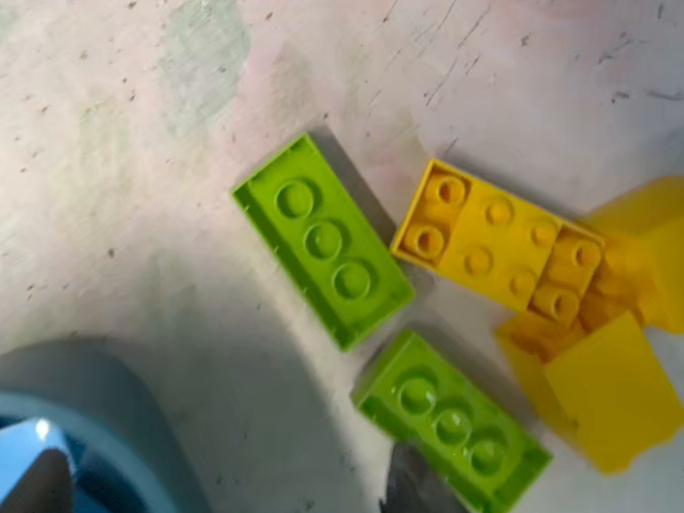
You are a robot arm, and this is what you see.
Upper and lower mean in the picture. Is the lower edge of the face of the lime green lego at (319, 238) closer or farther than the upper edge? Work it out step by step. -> Normal (right, down, forward): [0.18, 0.27, -0.95]
Result: farther
